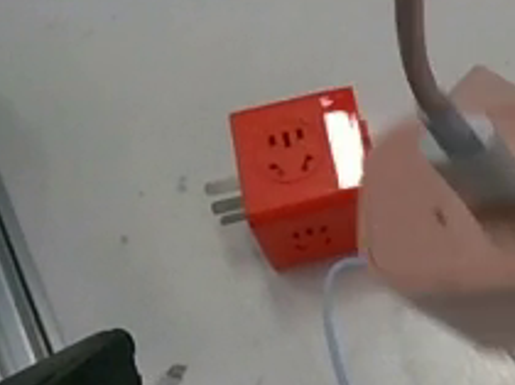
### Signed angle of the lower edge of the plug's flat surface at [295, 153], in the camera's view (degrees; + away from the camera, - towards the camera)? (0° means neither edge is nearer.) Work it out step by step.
Normal (right, down, forward): x=-0.23, y=-0.43, z=-0.87
Result: -28

